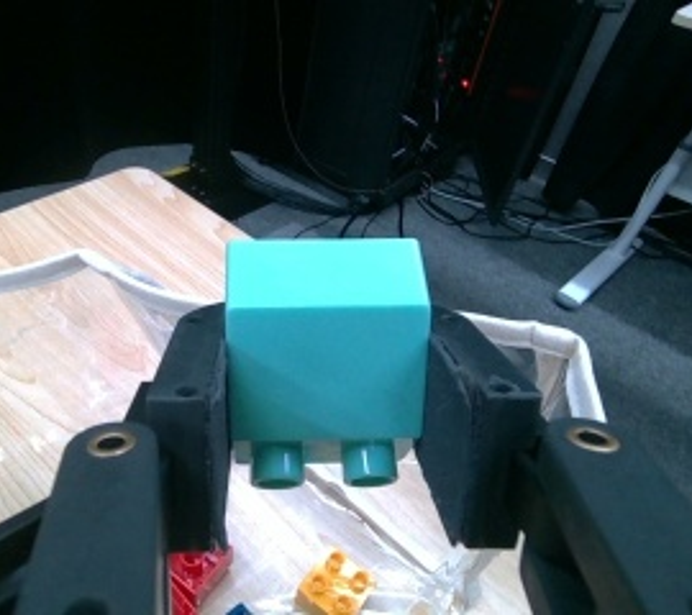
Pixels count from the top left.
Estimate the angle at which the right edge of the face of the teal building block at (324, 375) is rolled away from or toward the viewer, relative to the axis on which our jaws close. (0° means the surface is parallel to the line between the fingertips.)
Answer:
0 degrees
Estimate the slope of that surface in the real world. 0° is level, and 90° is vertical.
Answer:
59 degrees
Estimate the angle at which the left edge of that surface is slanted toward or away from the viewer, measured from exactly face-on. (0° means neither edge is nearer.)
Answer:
Toward the viewer by 5 degrees
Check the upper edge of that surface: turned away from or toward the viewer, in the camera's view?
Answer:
Toward the viewer
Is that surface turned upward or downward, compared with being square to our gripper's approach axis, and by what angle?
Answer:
Upward by 6 degrees
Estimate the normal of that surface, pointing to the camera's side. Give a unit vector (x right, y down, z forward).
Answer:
x=0.12, y=0.21, z=-0.97
